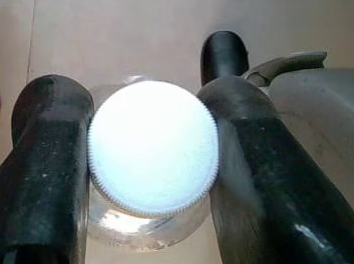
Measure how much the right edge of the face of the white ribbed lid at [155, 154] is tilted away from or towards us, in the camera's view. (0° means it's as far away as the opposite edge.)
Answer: 5° away
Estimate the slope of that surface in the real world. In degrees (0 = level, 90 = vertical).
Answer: 32°
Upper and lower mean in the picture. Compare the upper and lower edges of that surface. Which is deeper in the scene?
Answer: upper
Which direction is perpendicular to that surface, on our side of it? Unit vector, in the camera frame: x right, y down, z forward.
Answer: [0.13, -0.32, -0.94]
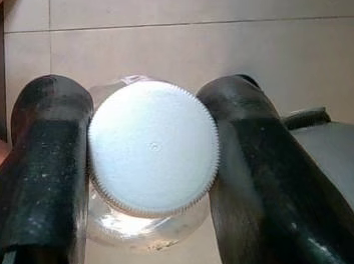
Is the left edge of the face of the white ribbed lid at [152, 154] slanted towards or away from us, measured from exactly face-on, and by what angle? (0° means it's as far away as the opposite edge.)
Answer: 6° towards
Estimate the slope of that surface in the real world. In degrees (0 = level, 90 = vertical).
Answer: 22°
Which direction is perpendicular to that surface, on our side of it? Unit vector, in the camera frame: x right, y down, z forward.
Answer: [0.16, -0.18, -0.97]
